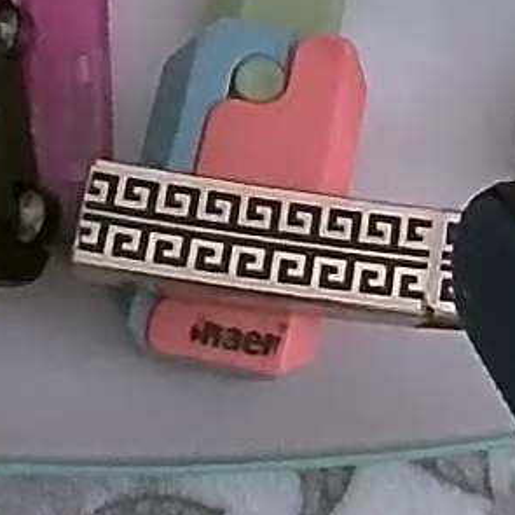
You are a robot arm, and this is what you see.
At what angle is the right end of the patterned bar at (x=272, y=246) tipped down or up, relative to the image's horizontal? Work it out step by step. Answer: Ends: right (x=468, y=278); left (x=77, y=206)
Result: down by 11°
